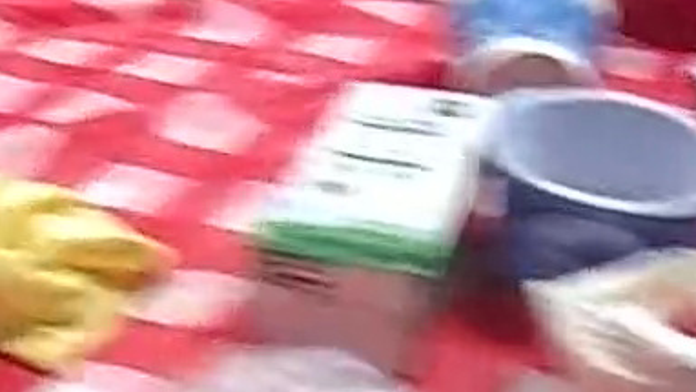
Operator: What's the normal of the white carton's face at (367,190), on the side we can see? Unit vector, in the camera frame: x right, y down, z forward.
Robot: (0.03, -0.88, -0.47)
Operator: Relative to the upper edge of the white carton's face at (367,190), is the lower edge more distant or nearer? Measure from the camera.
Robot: Nearer.
